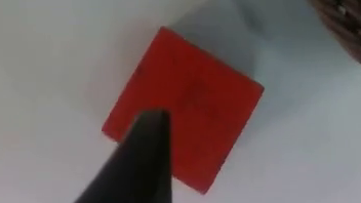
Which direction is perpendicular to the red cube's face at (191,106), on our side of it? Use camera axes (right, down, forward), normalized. [-0.02, 0.10, -1.00]
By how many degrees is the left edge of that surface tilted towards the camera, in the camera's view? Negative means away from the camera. 0
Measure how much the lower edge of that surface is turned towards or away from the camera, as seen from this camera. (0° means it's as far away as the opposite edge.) 6 degrees away from the camera
